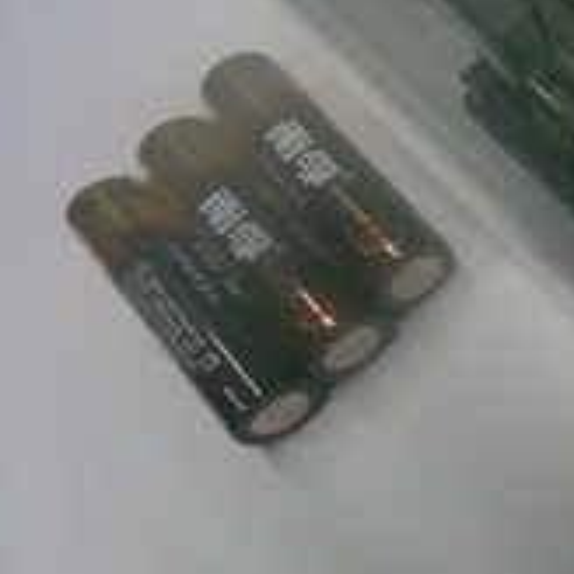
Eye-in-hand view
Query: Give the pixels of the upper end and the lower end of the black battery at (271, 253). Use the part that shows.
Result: (163, 125) and (365, 364)
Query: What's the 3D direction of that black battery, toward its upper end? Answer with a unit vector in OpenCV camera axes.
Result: x=-0.48, y=-0.67, z=0.57
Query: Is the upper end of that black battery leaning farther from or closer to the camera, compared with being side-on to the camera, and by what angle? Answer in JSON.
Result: {"direction": "farther", "degrees": 38}
